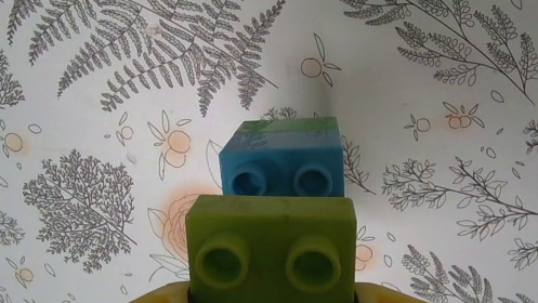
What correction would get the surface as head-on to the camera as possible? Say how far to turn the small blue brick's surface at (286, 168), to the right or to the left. turn it 5° to the right
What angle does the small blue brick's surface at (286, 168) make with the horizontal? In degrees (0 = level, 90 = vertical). 3°
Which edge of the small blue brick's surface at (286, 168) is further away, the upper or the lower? the lower edge
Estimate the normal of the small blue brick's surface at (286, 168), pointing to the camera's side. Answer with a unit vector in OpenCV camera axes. x=-0.12, y=0.23, z=-0.97
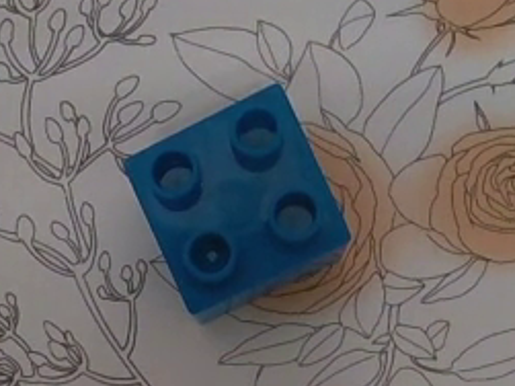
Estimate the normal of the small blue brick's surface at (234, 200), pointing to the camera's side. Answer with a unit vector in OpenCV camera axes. x=-0.04, y=-0.28, z=-0.96
